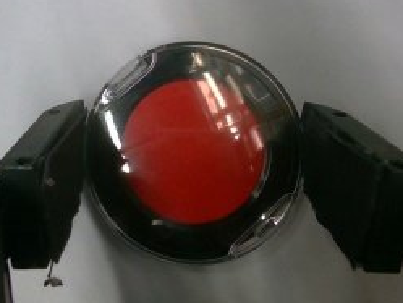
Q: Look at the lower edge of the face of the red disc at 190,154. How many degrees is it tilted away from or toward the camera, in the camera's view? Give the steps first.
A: Normal (right, down, forward): [0.08, -0.01, -1.00]
Result: 0 degrees
